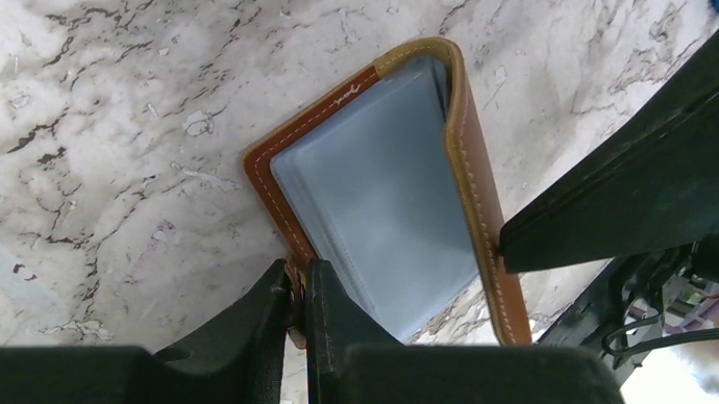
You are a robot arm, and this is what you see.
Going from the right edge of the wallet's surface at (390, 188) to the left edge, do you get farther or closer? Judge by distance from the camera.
Closer.
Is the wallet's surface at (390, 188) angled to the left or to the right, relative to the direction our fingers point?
To the right.
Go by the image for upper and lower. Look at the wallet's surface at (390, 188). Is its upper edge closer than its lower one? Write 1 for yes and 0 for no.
1
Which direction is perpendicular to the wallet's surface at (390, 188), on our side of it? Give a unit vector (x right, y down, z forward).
x=0.54, y=0.21, z=-0.82
